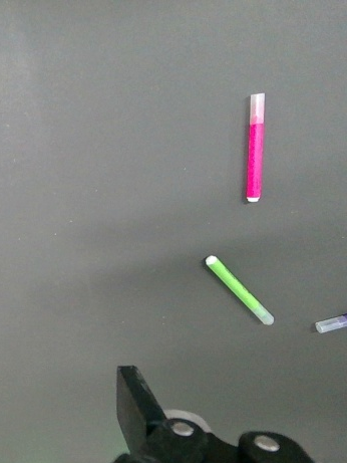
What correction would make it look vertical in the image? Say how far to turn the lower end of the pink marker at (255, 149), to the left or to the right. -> Turn it 3 deg right.
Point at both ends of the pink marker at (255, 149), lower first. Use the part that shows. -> (253, 201) and (257, 93)
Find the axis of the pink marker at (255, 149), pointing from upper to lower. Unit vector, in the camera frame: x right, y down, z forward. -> x=0.01, y=0.97, z=0.24
